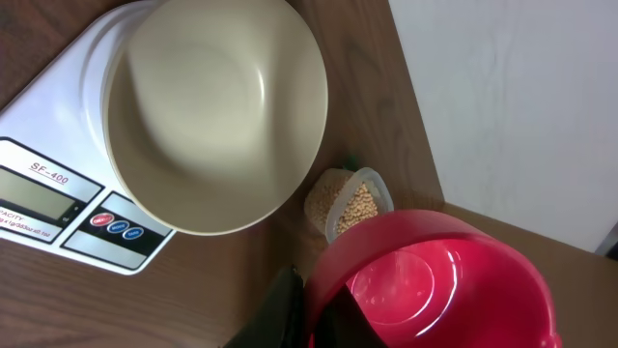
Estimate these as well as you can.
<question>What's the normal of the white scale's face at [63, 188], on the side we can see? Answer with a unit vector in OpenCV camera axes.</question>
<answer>(0.65, 0.39, -0.65)</answer>
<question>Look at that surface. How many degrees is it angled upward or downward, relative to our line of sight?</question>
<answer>25° down</answer>
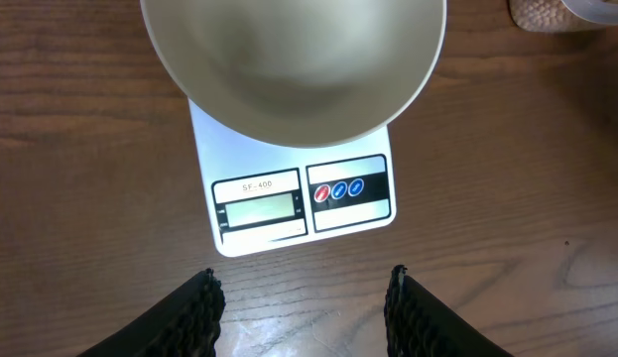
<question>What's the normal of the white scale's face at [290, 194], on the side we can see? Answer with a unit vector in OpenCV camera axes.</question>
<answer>(0.20, 0.11, -0.97)</answer>
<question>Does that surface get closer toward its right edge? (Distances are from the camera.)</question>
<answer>Nope</answer>
